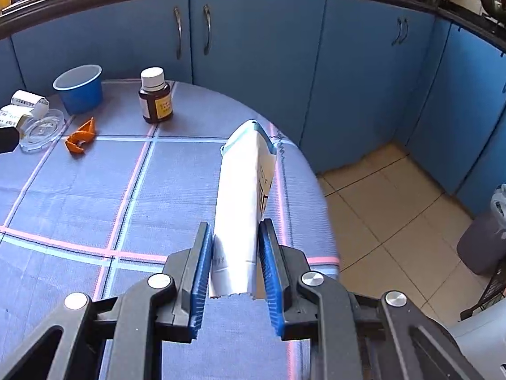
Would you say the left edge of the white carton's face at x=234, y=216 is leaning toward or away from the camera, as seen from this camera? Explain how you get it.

Normal (right, down, forward): [-0.43, -0.52, -0.74]
Result: away from the camera

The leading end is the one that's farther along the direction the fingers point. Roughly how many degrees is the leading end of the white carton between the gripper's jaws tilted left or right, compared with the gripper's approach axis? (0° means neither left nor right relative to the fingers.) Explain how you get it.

Ends: upper x=254, y=120; lower x=226, y=300
Axis, lower to upper (right, down, forward): [0.11, -0.83, 0.55]
Fingers: [-0.06, -0.37, 0.93]
Result: 10 degrees right

